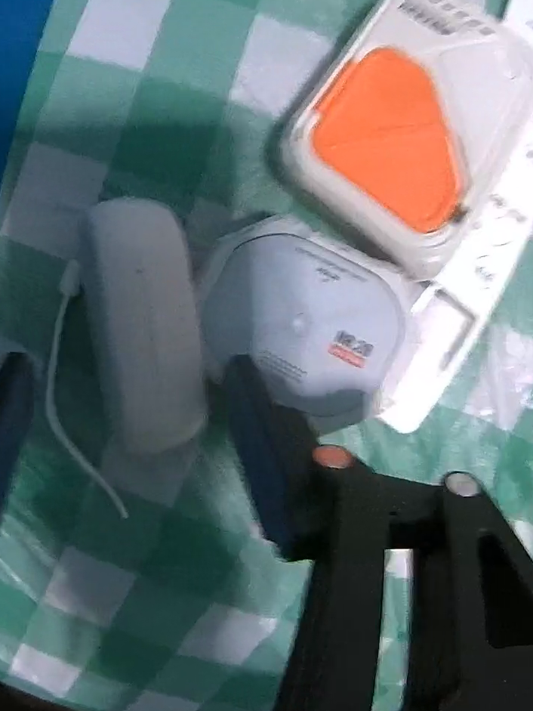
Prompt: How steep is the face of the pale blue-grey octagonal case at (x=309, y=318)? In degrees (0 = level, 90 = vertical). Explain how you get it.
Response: Normal (right, down, forward): [-0.06, 0.09, -0.99]
Up: [0.10, 0.20, -0.97]
Result: 11 degrees

